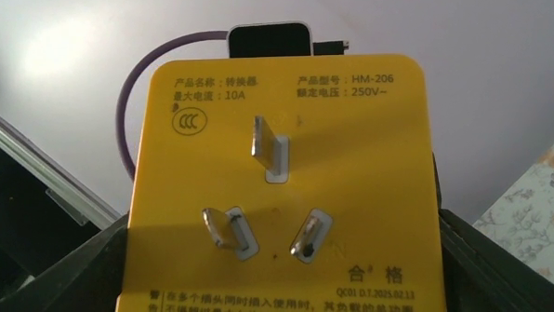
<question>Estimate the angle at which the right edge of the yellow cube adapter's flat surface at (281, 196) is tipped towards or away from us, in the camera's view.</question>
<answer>Towards us by 7 deg.</answer>
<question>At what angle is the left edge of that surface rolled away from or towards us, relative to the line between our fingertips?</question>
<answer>Away from us by 5 deg.</answer>
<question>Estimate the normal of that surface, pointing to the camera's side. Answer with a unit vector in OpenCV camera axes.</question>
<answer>[-0.12, -0.22, -0.97]</answer>
